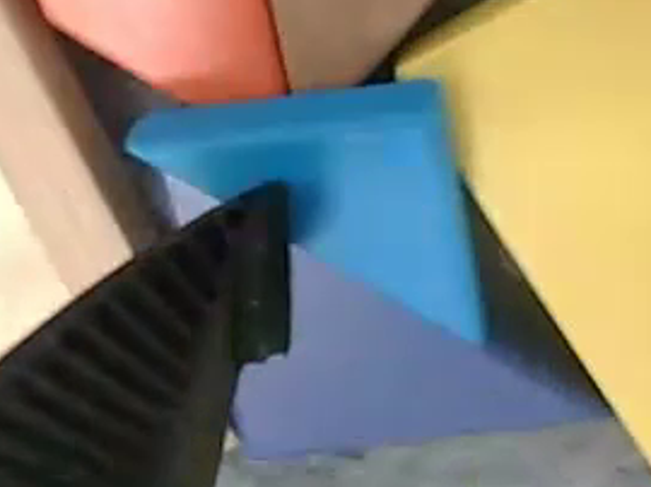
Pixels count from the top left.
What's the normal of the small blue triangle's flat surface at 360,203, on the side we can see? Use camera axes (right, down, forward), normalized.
x=-0.09, y=0.70, z=-0.70

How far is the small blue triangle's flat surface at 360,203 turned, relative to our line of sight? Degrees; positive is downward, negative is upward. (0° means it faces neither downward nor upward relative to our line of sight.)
43

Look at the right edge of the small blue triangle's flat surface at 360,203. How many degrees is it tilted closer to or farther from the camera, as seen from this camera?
5° closer

